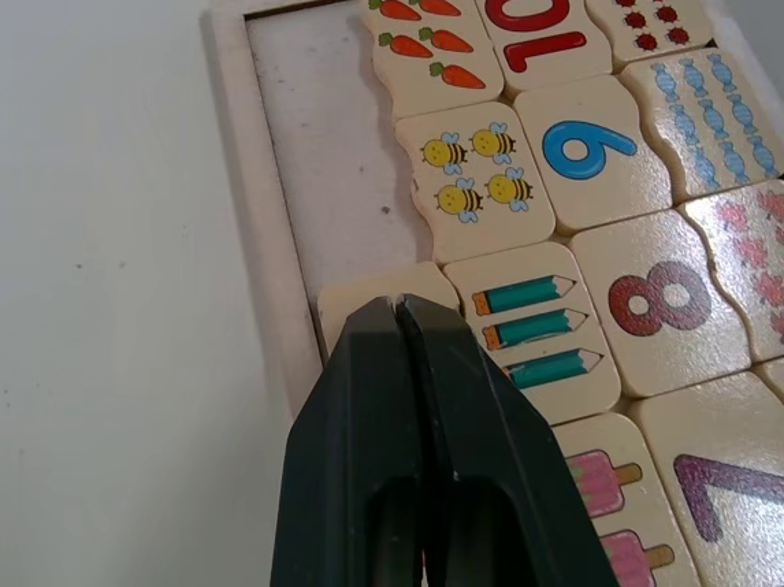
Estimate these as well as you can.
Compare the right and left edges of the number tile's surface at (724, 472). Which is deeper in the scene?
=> The right edge
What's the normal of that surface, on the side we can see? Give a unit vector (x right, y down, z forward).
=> [0.07, -0.26, -0.96]
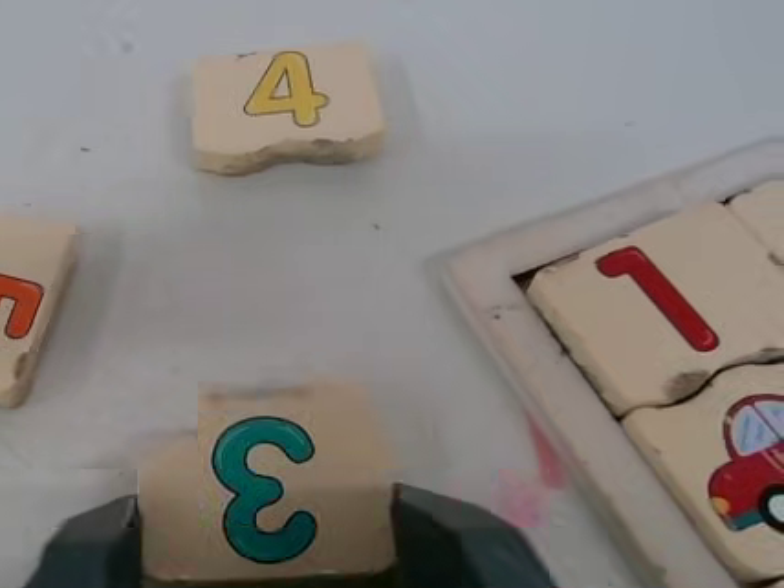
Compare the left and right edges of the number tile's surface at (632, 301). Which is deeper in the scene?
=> The right edge
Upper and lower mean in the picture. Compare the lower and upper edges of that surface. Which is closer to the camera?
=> The lower edge
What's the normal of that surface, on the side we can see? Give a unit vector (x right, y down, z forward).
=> [0.13, -0.59, -0.80]
